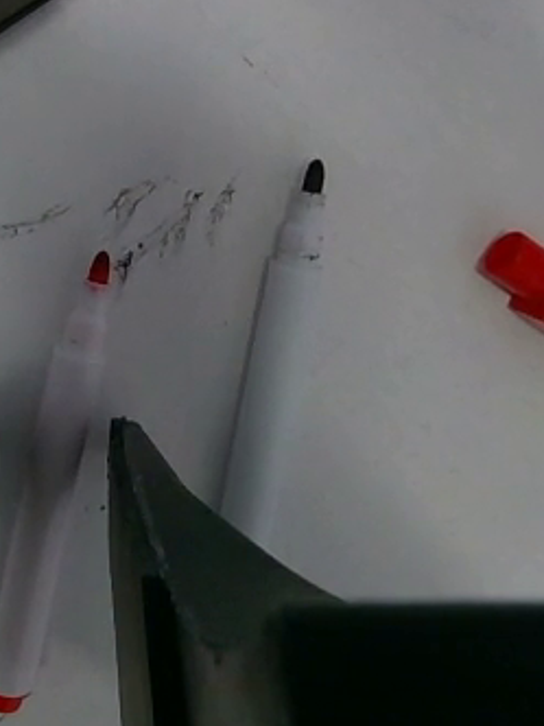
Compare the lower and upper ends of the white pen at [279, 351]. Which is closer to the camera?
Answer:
Upper
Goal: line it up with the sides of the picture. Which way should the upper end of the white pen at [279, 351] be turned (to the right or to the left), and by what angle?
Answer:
Turn it left by 10 degrees
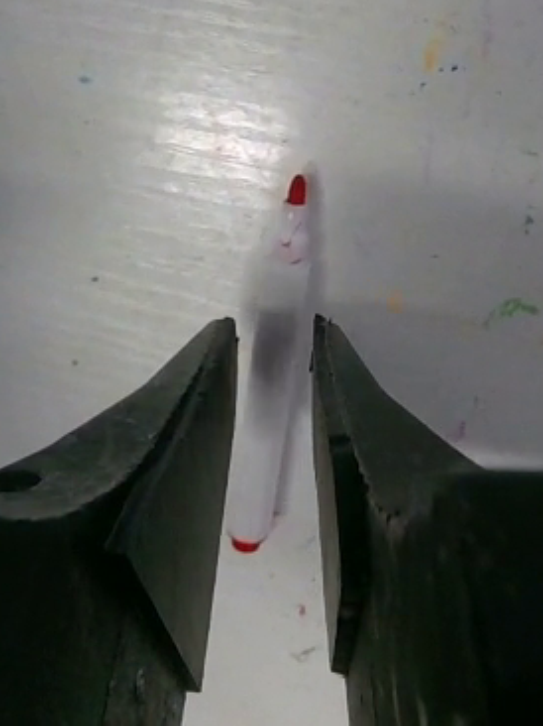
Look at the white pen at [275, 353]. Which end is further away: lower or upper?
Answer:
Lower
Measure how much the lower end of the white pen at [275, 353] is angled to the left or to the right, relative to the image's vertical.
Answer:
Left by 7 degrees
